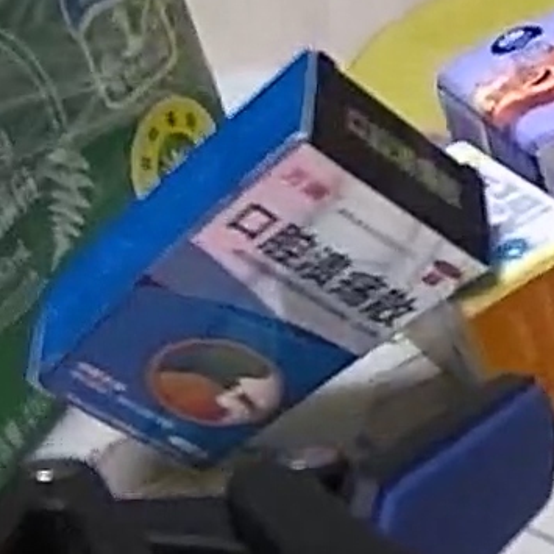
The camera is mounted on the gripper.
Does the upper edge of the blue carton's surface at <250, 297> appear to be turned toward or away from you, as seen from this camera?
toward
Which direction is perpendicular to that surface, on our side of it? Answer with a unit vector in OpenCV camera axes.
x=-0.07, y=0.75, z=-0.66
